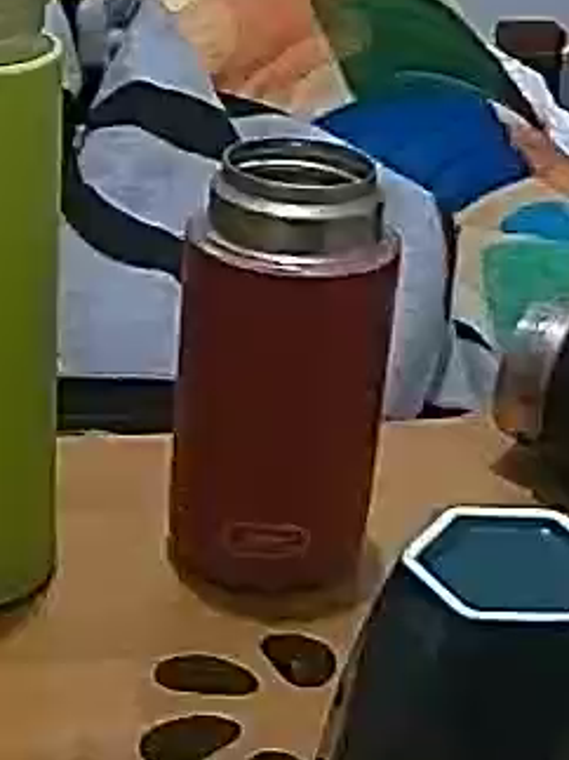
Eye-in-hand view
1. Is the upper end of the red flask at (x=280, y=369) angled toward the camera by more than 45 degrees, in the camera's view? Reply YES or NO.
NO
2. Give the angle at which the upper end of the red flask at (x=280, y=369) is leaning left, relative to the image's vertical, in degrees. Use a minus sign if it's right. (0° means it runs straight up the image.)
-6
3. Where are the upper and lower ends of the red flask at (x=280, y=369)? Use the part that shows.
(x=304, y=132) and (x=255, y=606)
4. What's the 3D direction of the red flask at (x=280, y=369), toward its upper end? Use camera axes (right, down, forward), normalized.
[0.09, -0.91, -0.40]
